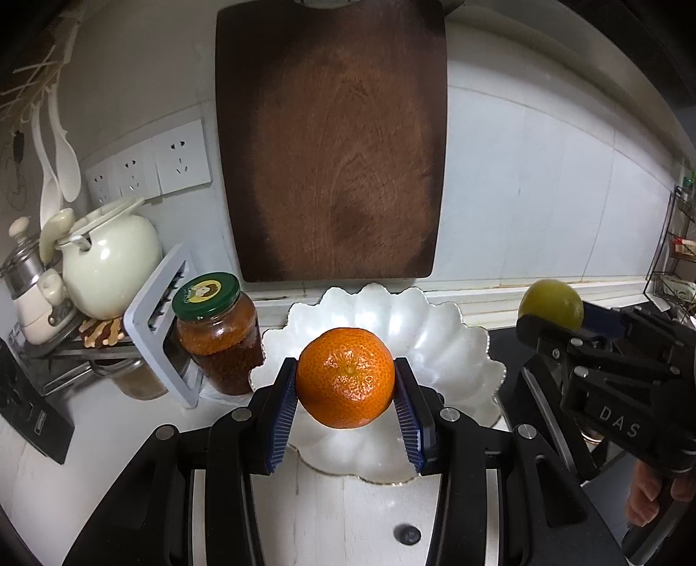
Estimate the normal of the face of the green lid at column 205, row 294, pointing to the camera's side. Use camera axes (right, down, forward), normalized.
(-0.01, -0.82, -0.57)
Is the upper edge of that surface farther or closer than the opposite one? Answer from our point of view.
Farther
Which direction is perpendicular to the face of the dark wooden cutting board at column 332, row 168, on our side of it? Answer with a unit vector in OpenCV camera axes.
(0.03, 0.53, -0.85)
